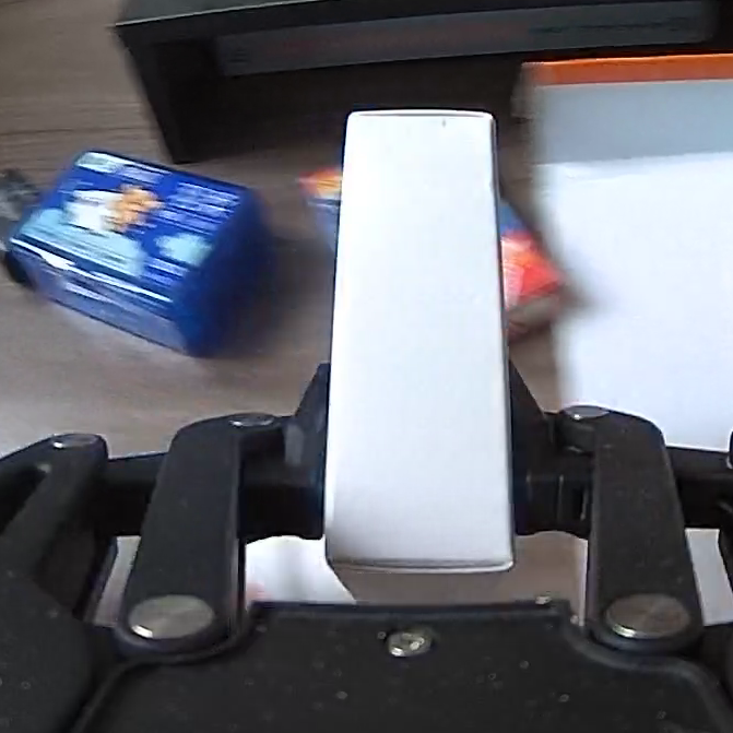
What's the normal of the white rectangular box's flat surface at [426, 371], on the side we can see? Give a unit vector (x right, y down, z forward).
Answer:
x=-0.09, y=-0.38, z=-0.92
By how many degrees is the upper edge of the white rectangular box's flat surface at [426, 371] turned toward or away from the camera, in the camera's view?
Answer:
Away from the camera by 22°.
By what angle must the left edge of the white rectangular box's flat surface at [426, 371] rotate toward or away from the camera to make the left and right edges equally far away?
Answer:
Turn it toward the camera by 2°.
